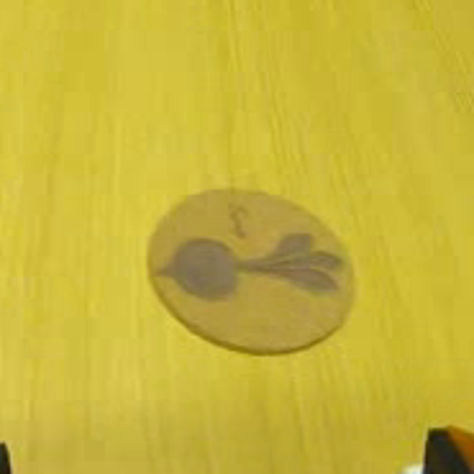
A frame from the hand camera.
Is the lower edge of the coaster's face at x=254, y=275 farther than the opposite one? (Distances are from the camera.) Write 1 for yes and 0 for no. 0
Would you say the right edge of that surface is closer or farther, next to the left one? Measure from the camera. Farther
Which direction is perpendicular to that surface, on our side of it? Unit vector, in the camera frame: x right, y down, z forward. x=0.28, y=-0.60, z=-0.75
